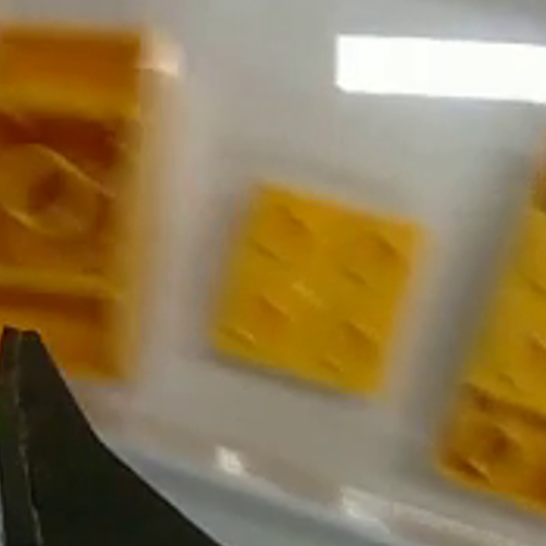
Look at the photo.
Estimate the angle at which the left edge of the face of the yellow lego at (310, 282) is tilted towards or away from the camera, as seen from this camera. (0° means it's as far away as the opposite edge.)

Away by 5°

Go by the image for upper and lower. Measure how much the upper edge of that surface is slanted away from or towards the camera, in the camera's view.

Away by 4°

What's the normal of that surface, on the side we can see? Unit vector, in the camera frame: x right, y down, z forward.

x=-0.11, y=-0.08, z=-0.99

